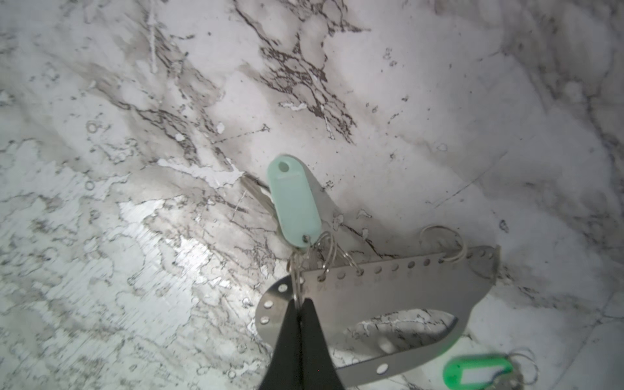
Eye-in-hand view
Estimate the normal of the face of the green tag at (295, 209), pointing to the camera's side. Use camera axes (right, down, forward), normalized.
[0.19, -0.10, -0.98]
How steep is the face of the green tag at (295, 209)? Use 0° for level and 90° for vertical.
16 degrees
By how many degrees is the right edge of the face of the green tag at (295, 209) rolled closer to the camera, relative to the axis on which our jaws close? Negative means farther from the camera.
-8
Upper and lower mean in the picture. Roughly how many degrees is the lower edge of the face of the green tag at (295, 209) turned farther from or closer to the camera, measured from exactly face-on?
Closer to the camera by 2 degrees
